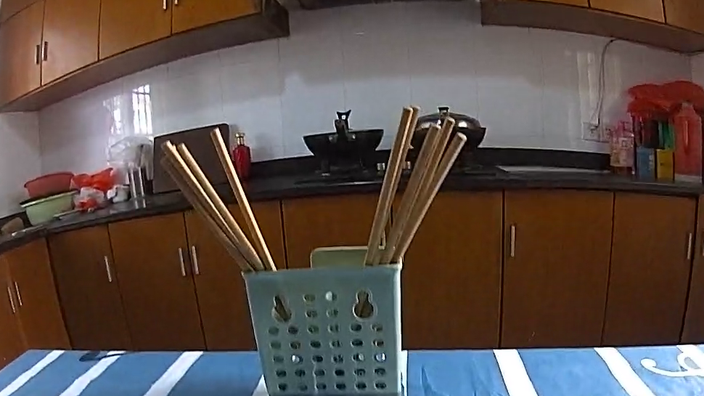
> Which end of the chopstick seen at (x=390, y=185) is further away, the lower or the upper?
the lower end
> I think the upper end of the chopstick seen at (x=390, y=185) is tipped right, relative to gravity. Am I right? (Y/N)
Y
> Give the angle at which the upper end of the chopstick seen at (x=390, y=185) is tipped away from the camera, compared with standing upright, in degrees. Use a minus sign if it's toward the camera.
-19
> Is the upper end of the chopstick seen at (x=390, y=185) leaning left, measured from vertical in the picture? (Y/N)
N
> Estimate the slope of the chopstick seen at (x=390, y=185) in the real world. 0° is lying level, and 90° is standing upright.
65°
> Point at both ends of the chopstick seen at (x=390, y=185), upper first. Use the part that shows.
(x=412, y=106) and (x=367, y=265)
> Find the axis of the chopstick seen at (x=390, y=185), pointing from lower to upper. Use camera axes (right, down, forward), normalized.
x=0.20, y=-0.88, z=-0.42
